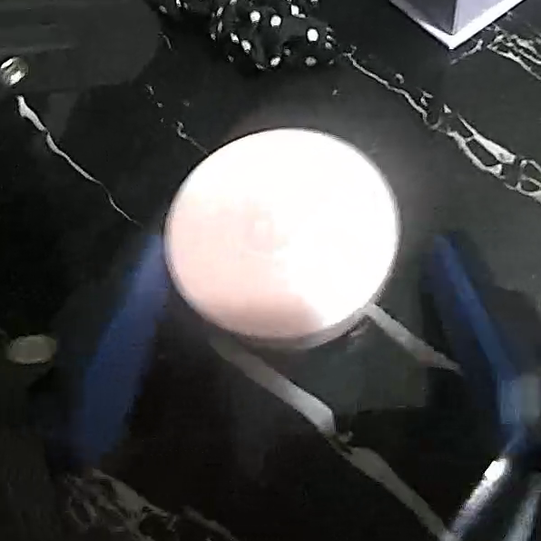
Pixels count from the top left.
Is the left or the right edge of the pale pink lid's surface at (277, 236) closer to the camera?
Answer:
right
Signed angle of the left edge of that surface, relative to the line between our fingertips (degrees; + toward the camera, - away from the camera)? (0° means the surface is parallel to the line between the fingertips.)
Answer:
-6
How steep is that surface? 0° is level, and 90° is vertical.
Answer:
2°
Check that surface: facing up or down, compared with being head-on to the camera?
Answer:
up
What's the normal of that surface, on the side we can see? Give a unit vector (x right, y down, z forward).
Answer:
x=-0.15, y=-0.28, z=-0.95
